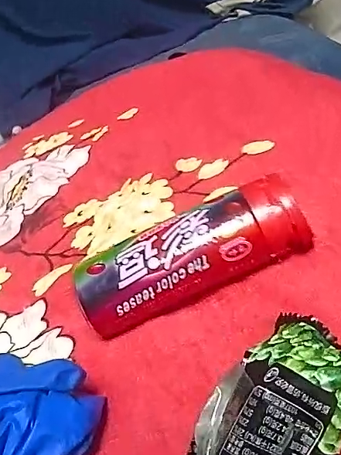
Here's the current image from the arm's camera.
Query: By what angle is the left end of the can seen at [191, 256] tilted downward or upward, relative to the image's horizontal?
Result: Down by 26°
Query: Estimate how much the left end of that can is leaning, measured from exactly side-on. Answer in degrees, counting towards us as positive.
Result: -1
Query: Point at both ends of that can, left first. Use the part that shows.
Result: [83, 312] and [301, 205]
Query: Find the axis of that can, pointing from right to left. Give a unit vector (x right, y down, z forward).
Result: x=-0.90, y=0.44, z=0.03
